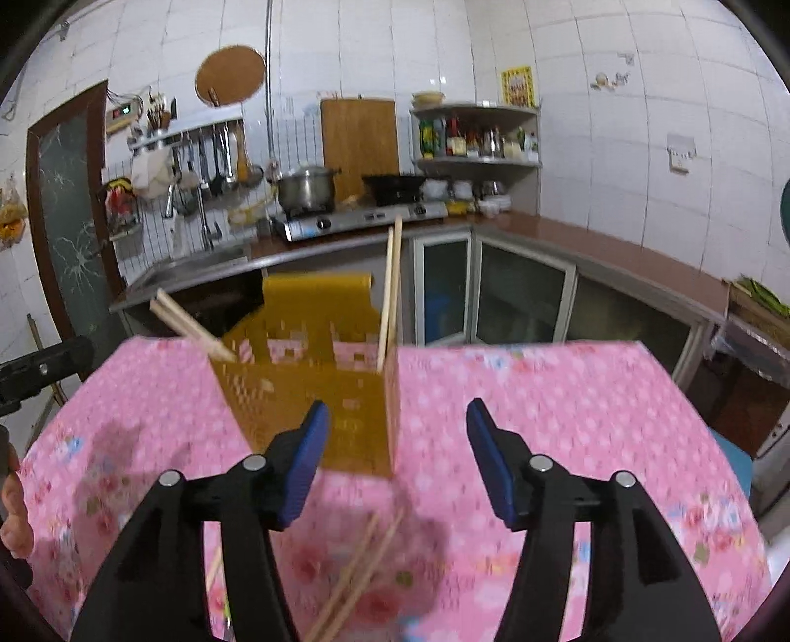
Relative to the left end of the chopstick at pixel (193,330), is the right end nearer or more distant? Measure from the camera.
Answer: more distant
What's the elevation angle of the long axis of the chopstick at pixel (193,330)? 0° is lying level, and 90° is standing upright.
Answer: 58°
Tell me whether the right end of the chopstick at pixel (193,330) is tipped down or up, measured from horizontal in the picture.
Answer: down
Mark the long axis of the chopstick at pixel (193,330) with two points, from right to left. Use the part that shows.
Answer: (235,362) and (153,297)
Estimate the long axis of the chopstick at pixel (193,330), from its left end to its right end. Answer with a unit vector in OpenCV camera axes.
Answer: x=0.49, y=0.58, z=0.65
